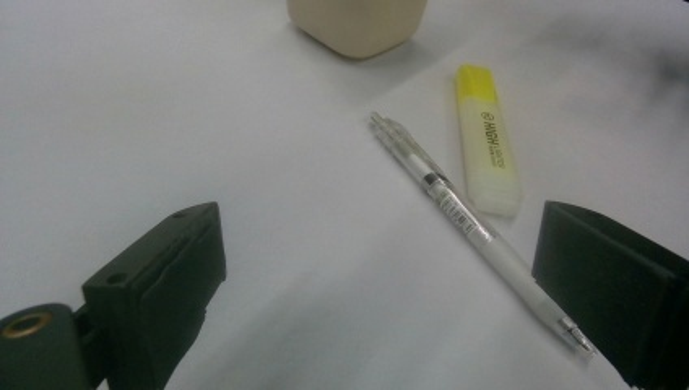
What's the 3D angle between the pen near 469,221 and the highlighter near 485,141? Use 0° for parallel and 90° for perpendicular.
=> 38 degrees
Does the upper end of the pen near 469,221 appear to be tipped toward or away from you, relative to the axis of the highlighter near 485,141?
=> toward me
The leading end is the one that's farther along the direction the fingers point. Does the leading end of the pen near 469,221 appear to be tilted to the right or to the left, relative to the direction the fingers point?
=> to the left
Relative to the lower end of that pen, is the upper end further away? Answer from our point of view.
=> yes
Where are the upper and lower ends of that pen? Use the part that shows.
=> 373,113 and 588,356
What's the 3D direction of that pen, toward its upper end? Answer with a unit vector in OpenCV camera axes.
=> x=-0.50, y=-0.72, z=0.48
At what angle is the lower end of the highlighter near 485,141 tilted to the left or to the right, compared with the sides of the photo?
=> 10 degrees to the right
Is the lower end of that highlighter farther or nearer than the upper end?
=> nearer
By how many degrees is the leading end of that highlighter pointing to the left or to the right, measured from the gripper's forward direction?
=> 9 degrees to the right
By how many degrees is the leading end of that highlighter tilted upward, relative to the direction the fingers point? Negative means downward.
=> 34
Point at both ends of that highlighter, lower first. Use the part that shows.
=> 498,217 and 471,63
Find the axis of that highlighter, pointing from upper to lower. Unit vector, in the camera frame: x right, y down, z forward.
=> x=-0.13, y=0.77, z=-0.62
